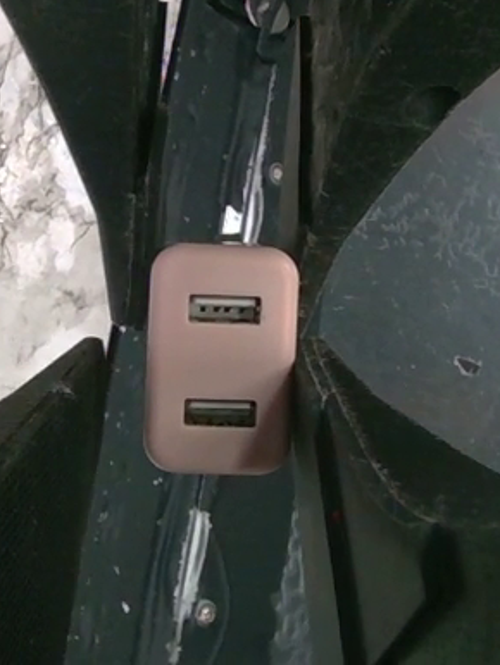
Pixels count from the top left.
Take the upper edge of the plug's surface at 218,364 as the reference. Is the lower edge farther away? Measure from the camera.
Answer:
yes
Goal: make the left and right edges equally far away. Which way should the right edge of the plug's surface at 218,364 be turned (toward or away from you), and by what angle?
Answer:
turn it 3 degrees toward me
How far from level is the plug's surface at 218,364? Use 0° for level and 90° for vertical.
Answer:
30 degrees
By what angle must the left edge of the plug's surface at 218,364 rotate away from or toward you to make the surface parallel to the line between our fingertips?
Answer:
turn it 3 degrees away from me
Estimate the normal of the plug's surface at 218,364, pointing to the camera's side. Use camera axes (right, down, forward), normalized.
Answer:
[0.10, 0.13, -0.99]
